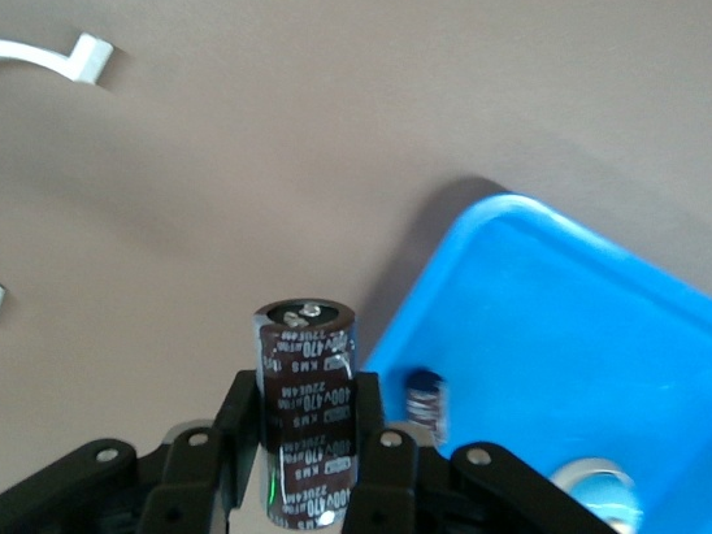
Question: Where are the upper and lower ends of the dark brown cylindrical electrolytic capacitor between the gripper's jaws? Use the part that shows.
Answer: (303, 299) and (311, 529)

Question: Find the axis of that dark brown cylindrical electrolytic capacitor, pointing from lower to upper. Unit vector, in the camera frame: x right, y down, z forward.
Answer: x=-0.02, y=-0.98, z=-0.19

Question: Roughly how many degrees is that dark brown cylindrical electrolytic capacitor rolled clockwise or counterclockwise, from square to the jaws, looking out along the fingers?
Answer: 0 deg

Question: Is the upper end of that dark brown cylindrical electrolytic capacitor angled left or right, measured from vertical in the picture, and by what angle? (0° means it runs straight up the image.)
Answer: 2 deg left

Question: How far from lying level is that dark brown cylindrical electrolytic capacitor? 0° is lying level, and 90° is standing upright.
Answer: 11 deg

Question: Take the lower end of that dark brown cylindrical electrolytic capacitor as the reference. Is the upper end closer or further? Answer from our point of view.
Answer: closer

